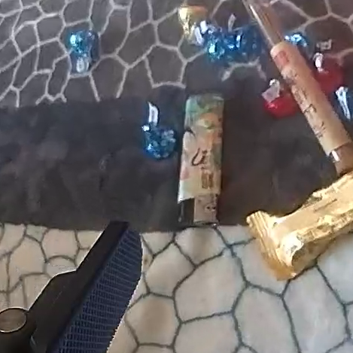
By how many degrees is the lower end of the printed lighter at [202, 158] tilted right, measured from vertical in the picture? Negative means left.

-3

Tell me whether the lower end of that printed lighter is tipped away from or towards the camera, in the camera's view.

Towards.

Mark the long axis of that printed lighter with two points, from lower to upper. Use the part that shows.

[198, 223] and [206, 93]

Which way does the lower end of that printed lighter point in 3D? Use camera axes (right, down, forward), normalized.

[-0.08, 0.95, -0.31]

